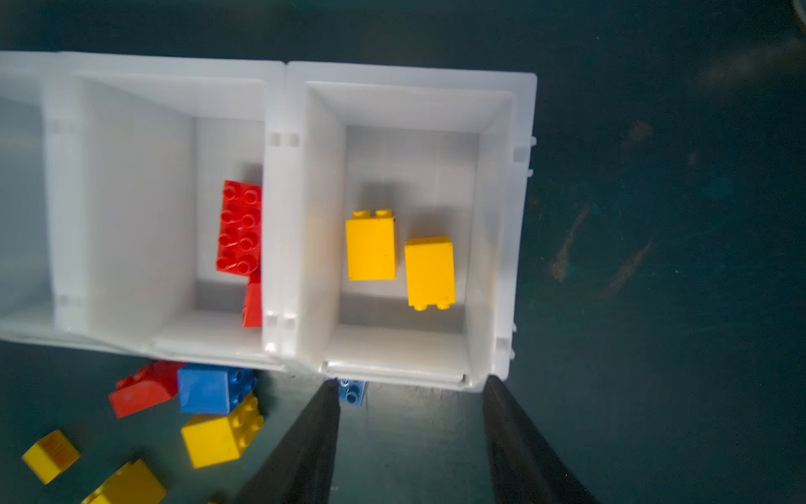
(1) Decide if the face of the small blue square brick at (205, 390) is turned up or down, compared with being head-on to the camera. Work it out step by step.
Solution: Normal (right, down, forward): (-0.07, 0.17, -0.98)
Result: Down
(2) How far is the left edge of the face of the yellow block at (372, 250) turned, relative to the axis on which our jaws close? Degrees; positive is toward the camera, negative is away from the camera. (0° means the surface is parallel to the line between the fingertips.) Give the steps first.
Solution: Normal (right, down, forward): (-0.03, 0.14, -0.99)
Line between the fingertips: (1.00, 0.00, 0.01)
Result: -2
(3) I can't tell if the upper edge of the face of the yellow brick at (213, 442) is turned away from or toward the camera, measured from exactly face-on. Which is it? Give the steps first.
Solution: Normal (right, down, forward): (-0.05, 0.16, -0.99)
Result: Toward the camera
